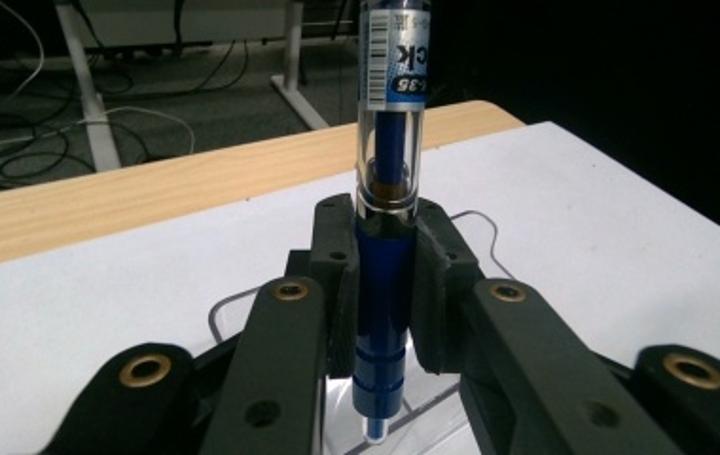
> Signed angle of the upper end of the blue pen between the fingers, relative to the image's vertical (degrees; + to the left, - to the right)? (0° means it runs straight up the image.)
-2
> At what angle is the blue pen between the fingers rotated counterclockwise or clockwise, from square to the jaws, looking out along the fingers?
1 degree clockwise
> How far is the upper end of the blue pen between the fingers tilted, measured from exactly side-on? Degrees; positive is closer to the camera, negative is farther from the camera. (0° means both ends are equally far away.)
14
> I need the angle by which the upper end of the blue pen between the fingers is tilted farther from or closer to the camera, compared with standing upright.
30 degrees farther from the camera
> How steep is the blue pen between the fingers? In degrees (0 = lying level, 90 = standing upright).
56 degrees
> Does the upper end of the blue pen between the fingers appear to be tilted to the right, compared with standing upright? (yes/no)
No
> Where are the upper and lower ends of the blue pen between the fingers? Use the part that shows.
(396, 0) and (377, 443)
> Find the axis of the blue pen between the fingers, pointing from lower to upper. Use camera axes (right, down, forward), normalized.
[0.03, -0.98, -0.20]
